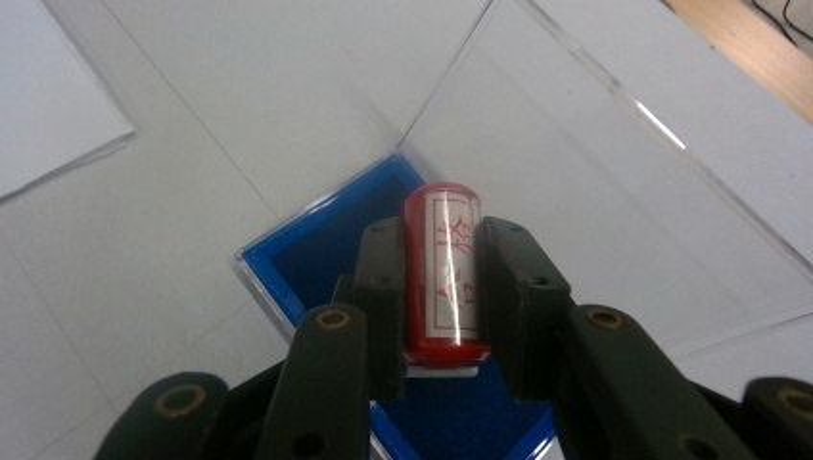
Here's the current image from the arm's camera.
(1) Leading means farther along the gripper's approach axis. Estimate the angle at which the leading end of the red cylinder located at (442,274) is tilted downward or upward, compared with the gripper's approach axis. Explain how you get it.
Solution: Ends: upper (444,182); lower (439,369)
Axis, lower to upper (right, down, forward): [0.05, -0.93, 0.36]
Fingers: [-0.01, -0.31, 0.95]
Result: Up by 51°.
